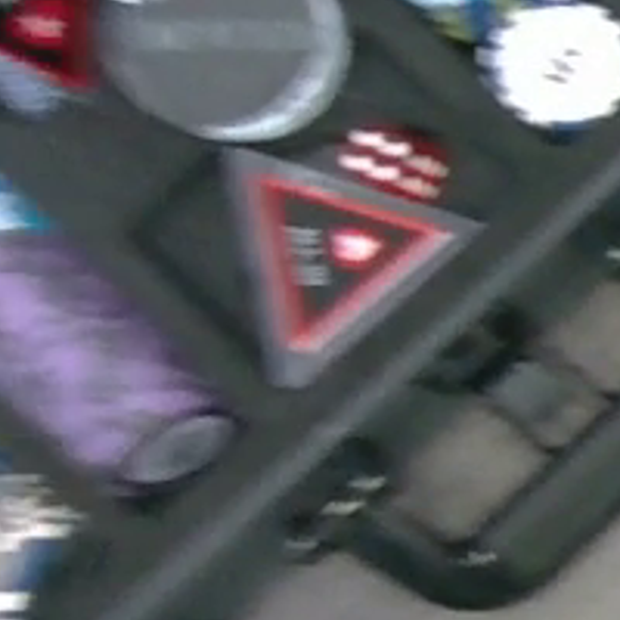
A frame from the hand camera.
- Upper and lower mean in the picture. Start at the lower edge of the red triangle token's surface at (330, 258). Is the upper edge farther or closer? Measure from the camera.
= farther
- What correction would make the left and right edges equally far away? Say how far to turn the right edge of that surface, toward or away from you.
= turn it 29 degrees away from me
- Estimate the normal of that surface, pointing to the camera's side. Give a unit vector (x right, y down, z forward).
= [-0.49, -0.21, -0.85]
